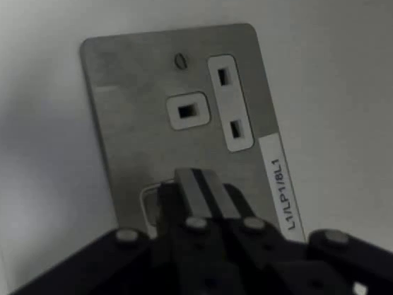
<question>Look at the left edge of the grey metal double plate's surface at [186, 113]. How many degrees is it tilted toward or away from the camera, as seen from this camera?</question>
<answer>Toward the camera by 36°</answer>
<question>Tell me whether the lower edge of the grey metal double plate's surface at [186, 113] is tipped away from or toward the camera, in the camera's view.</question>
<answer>Toward the camera</answer>
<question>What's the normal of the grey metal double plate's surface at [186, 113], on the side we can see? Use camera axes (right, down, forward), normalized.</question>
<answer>[0.60, -0.13, -0.79]</answer>
